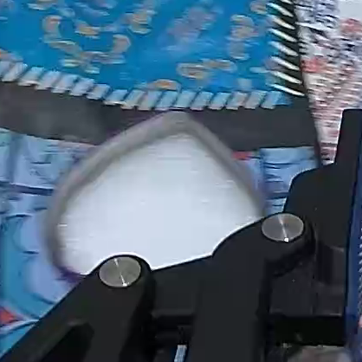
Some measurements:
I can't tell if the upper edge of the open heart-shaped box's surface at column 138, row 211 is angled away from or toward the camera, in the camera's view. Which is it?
Away.

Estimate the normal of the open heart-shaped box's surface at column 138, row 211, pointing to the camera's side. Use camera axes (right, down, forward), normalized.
[-0.06, -0.56, -0.83]

